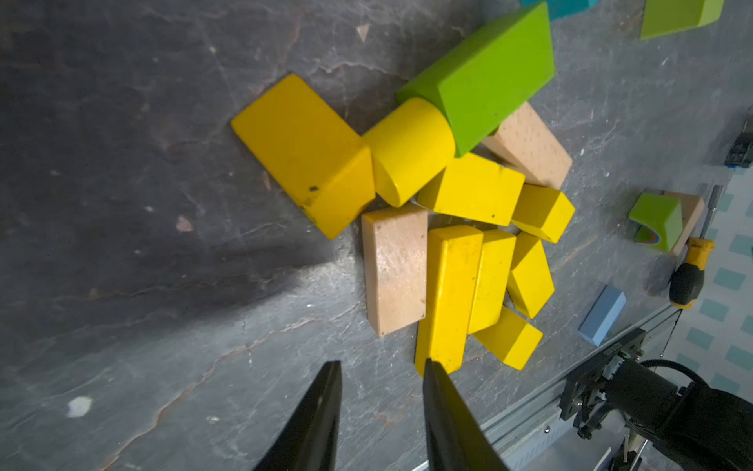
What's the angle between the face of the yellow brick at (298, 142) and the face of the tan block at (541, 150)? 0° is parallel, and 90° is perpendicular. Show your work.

Normal (right, down, forward): x=0.00, y=-0.21, z=-0.98
Other normal: x=0.44, y=0.32, z=-0.84
Result: 41 deg

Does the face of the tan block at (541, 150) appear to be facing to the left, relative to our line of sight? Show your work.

Normal (right, down, forward): x=0.44, y=0.32, z=-0.84
Result: no

